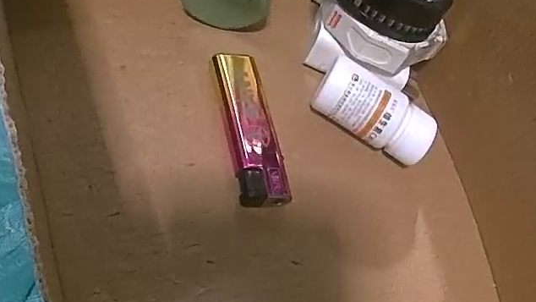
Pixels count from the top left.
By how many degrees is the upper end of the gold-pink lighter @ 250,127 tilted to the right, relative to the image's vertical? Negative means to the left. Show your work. Ends: upper 231,50; lower 266,206
Result: -13
